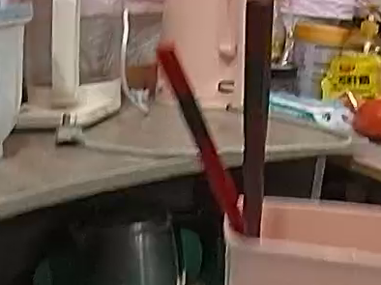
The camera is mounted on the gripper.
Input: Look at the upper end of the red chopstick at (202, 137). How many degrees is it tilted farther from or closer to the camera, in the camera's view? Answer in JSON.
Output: {"direction": "closer", "degrees": 15}
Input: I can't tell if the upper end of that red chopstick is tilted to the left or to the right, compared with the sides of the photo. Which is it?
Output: Left
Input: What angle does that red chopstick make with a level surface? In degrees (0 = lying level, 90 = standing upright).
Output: 68 deg
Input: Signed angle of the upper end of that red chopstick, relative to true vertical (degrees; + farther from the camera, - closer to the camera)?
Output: -1
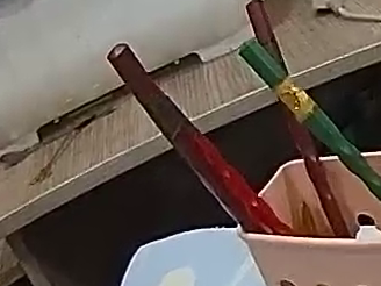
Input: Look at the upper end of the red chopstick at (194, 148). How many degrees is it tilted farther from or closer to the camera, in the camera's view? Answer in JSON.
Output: {"direction": "closer", "degrees": 36}
